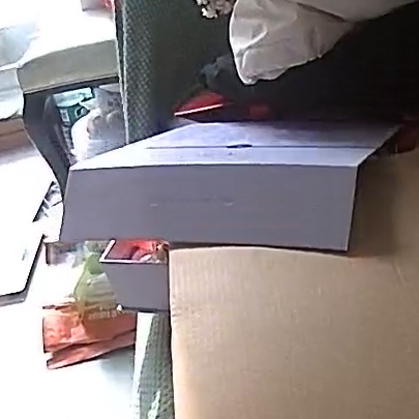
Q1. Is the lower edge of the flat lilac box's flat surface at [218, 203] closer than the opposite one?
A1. yes

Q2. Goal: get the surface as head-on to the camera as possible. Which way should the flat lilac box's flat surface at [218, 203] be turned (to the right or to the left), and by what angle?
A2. turn it right by 24°

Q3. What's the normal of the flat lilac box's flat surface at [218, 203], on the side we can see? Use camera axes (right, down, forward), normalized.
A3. [-0.40, -0.23, -0.89]

